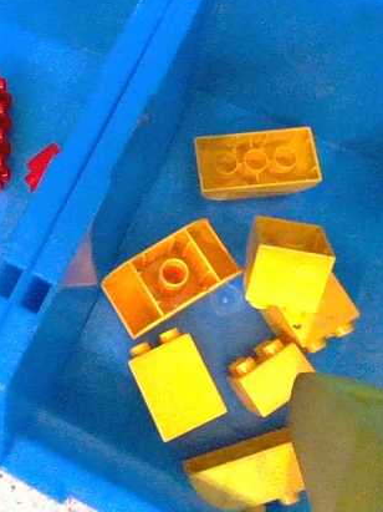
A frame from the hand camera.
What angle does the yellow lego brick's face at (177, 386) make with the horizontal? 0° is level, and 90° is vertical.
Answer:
0 degrees
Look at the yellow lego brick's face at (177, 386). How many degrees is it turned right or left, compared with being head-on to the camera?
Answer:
5 degrees right
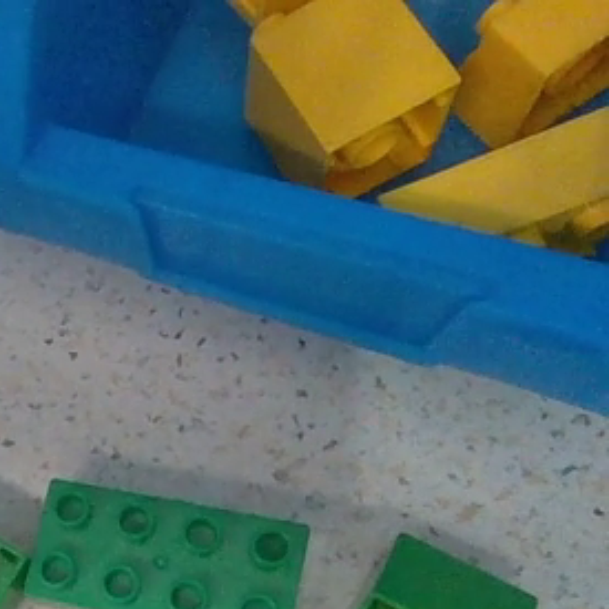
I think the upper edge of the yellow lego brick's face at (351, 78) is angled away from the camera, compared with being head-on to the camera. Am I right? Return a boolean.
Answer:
true
